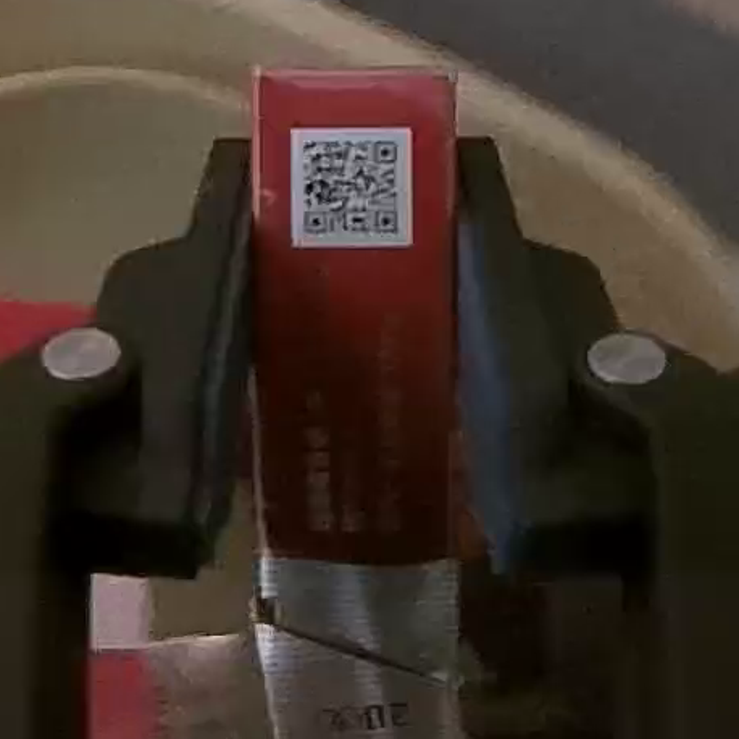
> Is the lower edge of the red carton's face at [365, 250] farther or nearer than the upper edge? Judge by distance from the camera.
farther
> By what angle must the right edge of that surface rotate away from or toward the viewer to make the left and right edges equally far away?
turn it 1° toward the viewer
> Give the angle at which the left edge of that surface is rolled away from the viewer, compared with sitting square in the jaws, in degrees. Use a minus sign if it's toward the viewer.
1
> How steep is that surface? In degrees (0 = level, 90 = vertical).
37°
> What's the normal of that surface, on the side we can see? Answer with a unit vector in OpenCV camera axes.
x=0.03, y=0.26, z=-0.96
